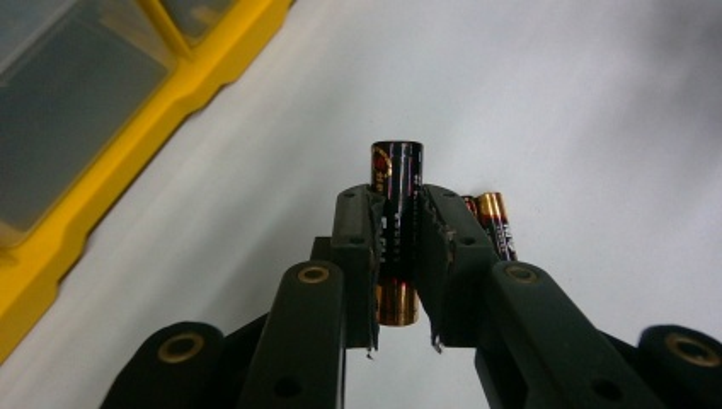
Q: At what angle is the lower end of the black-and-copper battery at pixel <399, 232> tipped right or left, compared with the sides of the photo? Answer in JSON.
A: {"direction": "left", "degrees": 2}
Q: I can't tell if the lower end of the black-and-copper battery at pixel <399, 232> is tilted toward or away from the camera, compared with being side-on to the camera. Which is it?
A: Away.
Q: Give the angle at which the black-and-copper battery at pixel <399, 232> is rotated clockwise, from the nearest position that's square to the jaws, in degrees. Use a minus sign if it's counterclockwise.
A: 1
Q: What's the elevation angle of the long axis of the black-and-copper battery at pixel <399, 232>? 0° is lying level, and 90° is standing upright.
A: 23 degrees.
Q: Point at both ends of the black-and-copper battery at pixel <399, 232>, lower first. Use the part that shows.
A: <395, 325> and <402, 142>
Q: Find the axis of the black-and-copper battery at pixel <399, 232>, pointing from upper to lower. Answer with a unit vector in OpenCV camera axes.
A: [-0.02, 0.99, 0.15]
